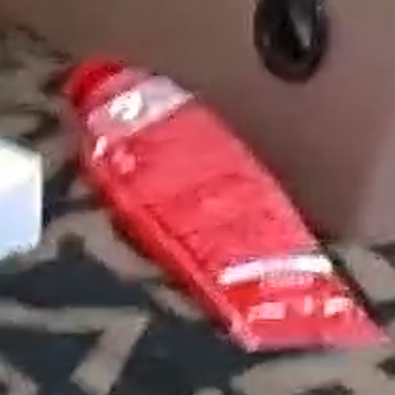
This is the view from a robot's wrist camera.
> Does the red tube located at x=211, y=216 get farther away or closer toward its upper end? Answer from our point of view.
farther away
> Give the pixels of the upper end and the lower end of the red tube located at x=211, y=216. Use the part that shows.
x=72, y=68 and x=347, y=368
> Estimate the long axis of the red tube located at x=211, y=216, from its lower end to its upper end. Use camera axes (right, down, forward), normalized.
[-0.48, -0.54, 0.69]
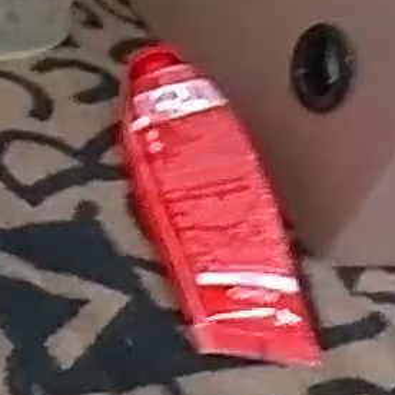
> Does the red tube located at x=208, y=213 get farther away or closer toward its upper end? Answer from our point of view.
farther away
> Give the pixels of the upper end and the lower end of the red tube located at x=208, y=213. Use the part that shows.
x=140, y=47 and x=273, y=381
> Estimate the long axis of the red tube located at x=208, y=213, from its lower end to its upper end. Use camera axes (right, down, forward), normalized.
[-0.28, -0.71, 0.64]
